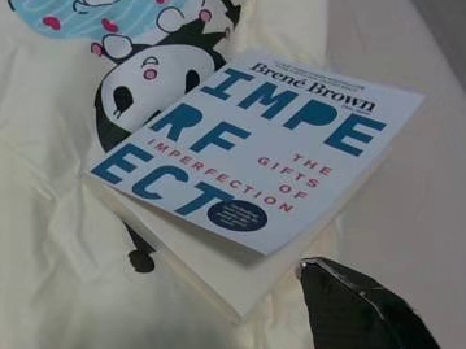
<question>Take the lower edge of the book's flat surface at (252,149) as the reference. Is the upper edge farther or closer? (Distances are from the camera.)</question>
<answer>Farther</answer>
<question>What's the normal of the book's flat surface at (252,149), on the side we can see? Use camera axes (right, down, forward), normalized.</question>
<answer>(0.09, -0.72, -0.69)</answer>
